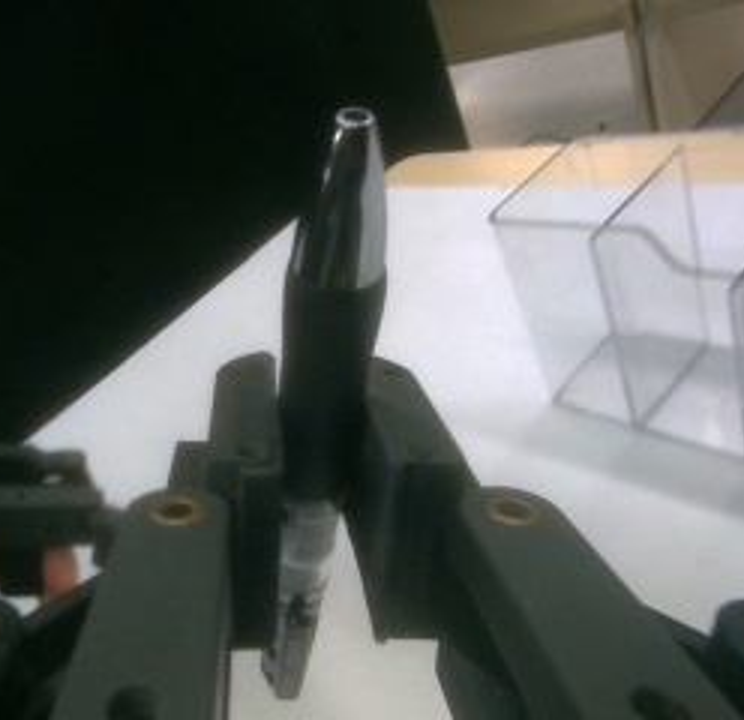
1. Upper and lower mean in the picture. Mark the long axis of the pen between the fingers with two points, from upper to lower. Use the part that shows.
(355, 109) and (289, 698)
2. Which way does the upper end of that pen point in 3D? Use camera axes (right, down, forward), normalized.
x=0.13, y=-0.82, z=-0.56
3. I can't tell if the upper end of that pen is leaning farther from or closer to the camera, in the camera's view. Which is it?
closer to the camera
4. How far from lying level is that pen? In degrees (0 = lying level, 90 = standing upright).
62 deg
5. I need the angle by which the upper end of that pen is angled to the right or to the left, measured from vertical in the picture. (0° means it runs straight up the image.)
6 deg to the right
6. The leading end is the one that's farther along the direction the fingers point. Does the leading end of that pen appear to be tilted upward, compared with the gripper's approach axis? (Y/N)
N
